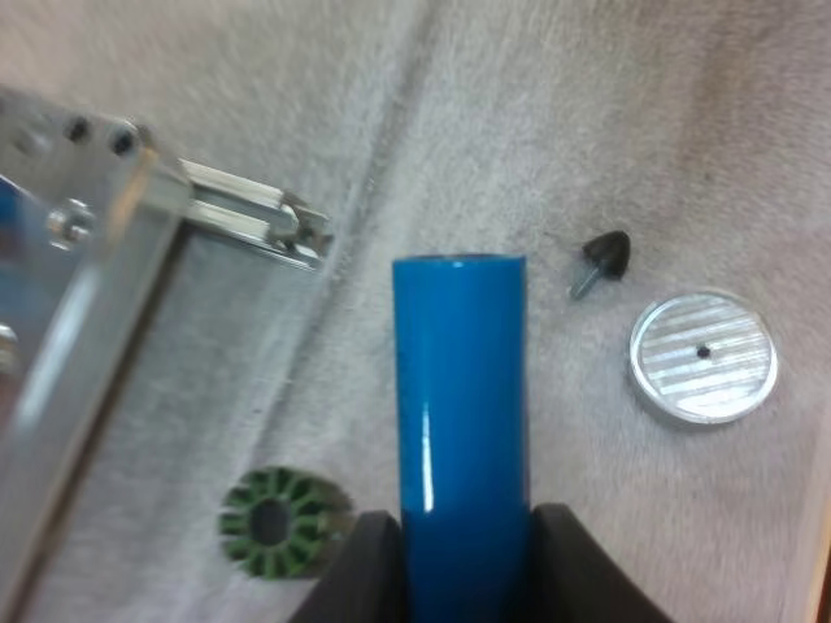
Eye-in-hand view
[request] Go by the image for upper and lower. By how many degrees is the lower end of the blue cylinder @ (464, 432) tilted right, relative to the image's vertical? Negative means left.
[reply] 2
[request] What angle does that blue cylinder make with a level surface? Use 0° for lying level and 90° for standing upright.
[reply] 18°
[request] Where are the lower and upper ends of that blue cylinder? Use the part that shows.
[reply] (472, 622) and (457, 255)
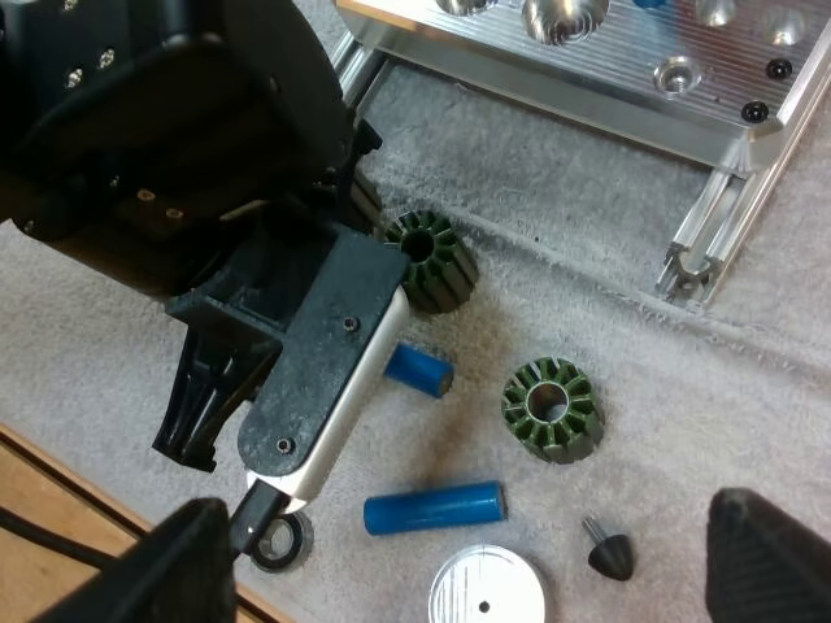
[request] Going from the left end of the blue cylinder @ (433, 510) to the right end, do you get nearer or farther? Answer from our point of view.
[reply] Nearer
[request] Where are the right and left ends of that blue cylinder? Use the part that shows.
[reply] (503, 501) and (363, 519)
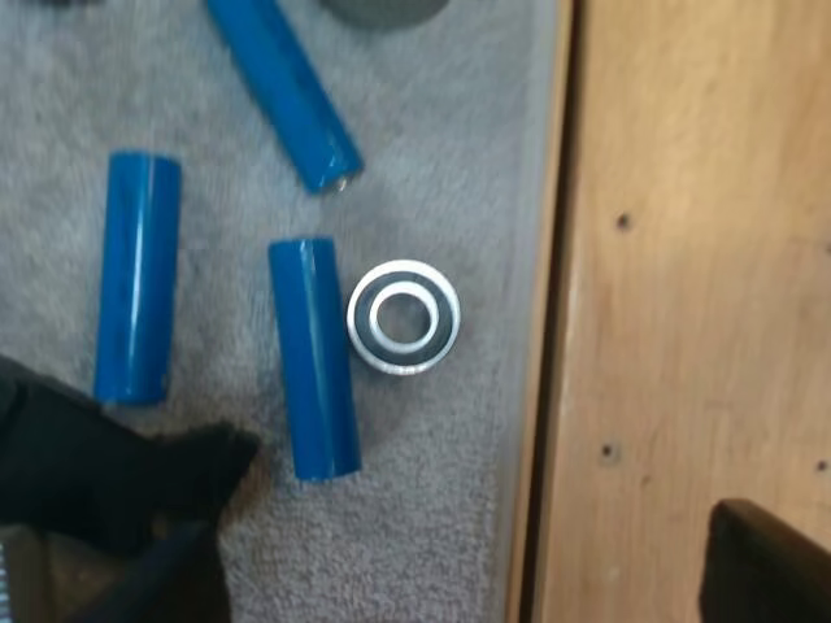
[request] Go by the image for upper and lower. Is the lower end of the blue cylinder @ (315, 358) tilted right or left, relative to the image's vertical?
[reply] Right
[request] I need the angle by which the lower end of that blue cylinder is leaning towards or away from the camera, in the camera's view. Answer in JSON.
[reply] {"direction": "none", "degrees": 0}
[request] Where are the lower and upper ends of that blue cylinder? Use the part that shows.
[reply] (332, 478) and (297, 239)
